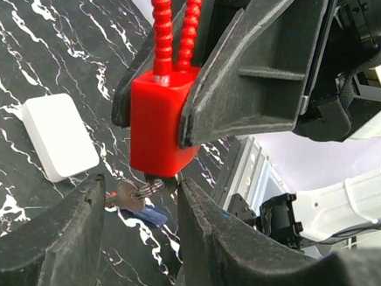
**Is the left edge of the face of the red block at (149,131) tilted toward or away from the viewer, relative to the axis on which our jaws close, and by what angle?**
27° away from the viewer

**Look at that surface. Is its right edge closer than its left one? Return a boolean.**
True

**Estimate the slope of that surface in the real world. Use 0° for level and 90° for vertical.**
85°

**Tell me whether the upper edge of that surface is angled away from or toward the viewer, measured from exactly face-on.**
Toward the viewer

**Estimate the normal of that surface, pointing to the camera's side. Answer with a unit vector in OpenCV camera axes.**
(-0.35, 0.33, -0.87)

